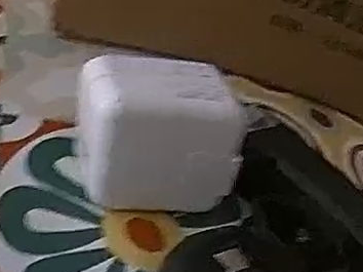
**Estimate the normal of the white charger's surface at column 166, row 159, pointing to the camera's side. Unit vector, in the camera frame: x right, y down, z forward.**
[0.25, 0.63, -0.74]

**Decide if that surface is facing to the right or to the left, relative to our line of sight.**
Right

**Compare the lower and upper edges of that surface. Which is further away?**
Lower

